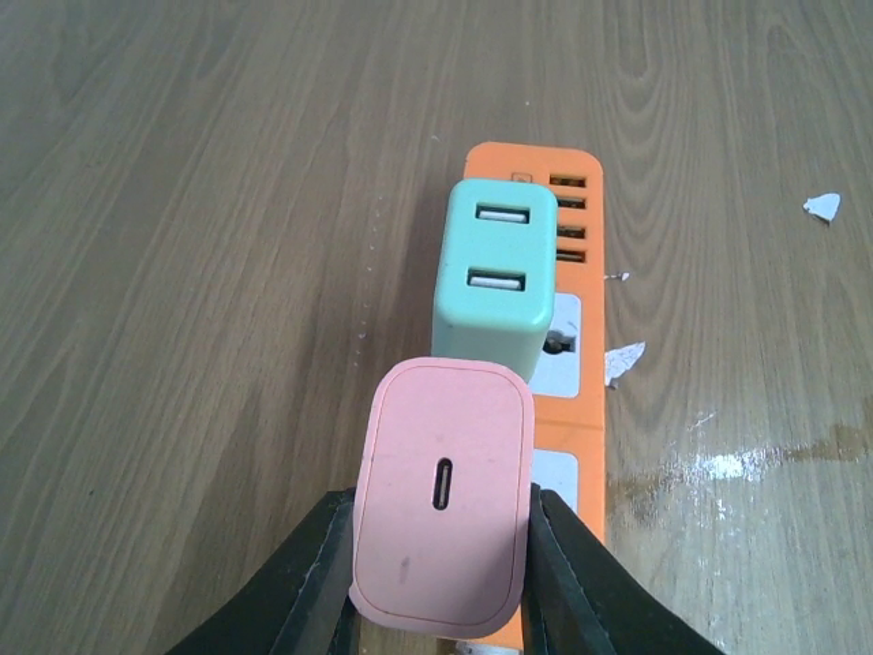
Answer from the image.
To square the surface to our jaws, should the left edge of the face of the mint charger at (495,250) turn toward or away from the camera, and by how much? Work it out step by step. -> Normal (right, down, forward): (-0.01, -0.45, -0.89)
Line between the fingertips: (1.00, -0.01, 0.00)
Result: 0°.
